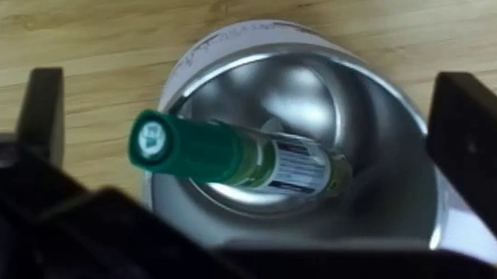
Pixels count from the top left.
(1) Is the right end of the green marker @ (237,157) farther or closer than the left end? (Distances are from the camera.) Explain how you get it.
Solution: Ends: right (351,178); left (129,138)
Axis, left to right (right, down, forward): (0.51, 0.10, 0.86)
Result: Farther
